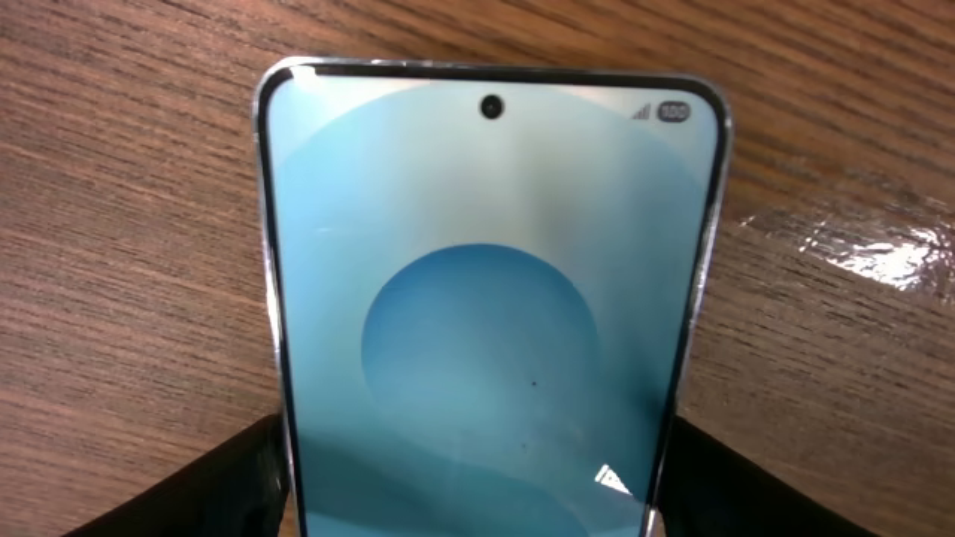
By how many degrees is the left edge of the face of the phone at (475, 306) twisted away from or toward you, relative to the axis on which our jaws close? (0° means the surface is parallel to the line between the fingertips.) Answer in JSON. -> {"direction": "toward", "degrees": 1}
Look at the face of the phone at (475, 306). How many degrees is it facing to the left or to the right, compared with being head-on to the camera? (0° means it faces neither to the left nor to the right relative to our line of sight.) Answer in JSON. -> {"direction": "right", "degrees": 1}
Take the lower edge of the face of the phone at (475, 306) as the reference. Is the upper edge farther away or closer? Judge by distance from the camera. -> Closer
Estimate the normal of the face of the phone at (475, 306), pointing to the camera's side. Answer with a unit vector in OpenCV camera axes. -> (0.02, 0.28, -0.96)
